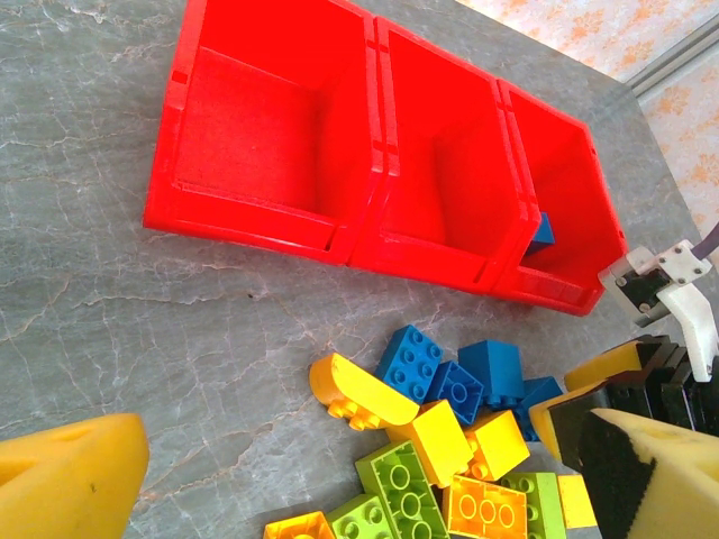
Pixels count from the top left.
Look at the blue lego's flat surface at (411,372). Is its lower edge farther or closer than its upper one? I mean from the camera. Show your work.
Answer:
Normal (right, down, forward): (0.47, -0.41, -0.78)
Result: Closer
